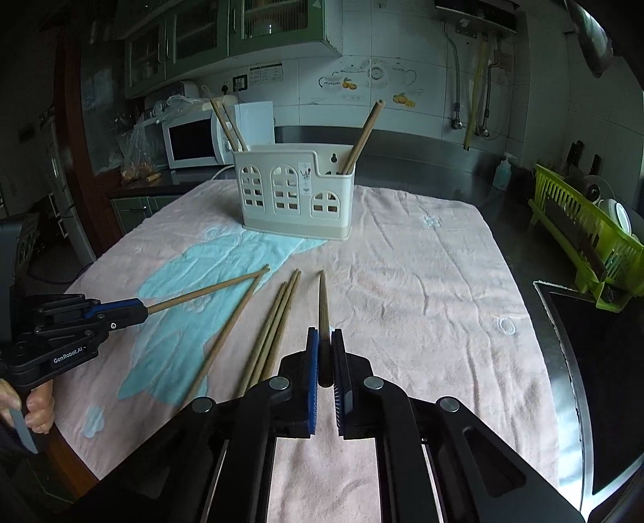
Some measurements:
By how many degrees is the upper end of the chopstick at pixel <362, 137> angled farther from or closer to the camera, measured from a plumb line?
closer by 24 deg
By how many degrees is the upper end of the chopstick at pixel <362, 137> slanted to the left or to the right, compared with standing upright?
right by 21 deg
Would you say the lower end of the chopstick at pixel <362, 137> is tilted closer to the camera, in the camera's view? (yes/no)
no
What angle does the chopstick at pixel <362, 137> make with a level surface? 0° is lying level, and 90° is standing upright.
59 deg
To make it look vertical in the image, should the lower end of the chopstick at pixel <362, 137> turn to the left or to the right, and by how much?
turn it right by 27 deg
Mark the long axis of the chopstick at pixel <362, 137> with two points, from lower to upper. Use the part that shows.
<344, 175> and <382, 100>
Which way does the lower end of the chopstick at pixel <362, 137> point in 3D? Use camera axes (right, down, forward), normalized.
(-0.26, 0.43, 0.87)
